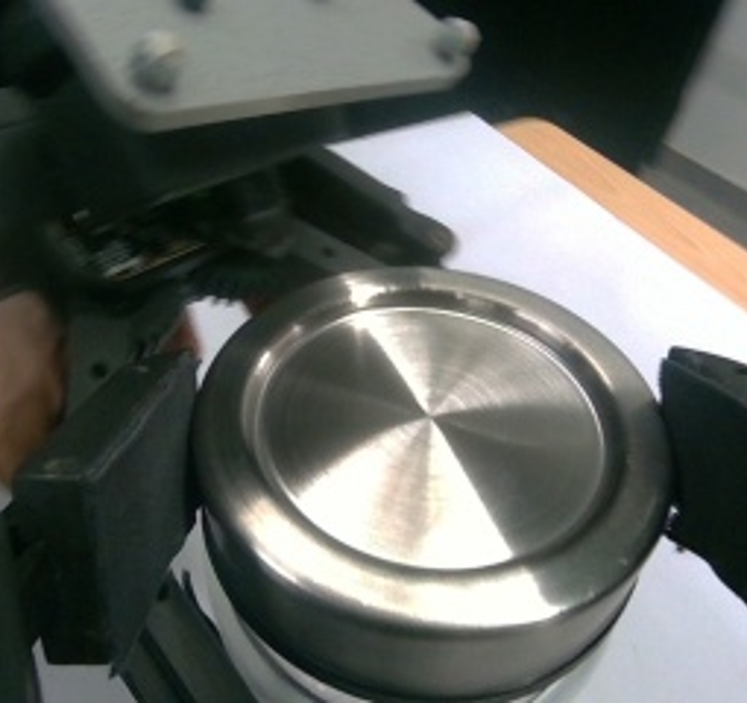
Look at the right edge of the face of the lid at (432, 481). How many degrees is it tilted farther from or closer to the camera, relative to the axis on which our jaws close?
3 deg farther from the camera
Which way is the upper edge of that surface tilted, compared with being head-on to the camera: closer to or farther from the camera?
Farther from the camera
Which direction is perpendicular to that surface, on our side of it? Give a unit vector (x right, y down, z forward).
(0.07, -0.65, -0.76)
